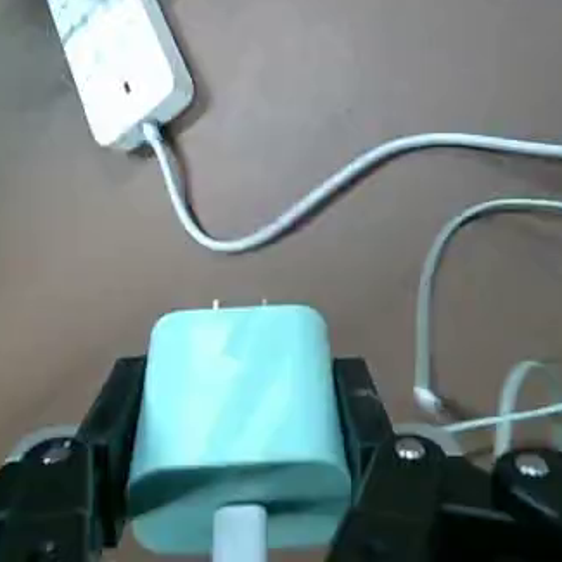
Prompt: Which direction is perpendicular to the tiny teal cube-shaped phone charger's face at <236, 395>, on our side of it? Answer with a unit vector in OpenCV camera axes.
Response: x=-0.05, y=-0.74, z=-0.67

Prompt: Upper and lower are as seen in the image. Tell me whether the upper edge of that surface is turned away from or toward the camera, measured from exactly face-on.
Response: Away

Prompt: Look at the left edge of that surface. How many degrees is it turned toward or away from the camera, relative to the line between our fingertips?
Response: 2 degrees away

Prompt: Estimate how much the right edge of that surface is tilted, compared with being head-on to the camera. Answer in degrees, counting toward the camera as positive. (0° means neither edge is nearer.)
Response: 7

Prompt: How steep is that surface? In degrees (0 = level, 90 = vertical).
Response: 51 degrees

